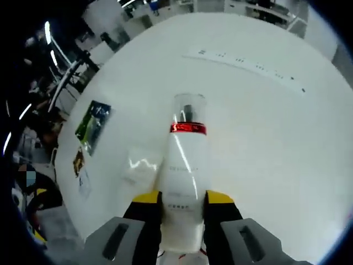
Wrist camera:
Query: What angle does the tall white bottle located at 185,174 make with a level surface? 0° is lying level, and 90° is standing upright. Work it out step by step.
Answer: Ends: upper 188,94; lower 181,252
Axis, lower to upper (right, down, forward): x=0.07, y=-0.90, z=0.43
Up: x=-0.31, y=-0.36, z=-0.88
Result: 5 degrees
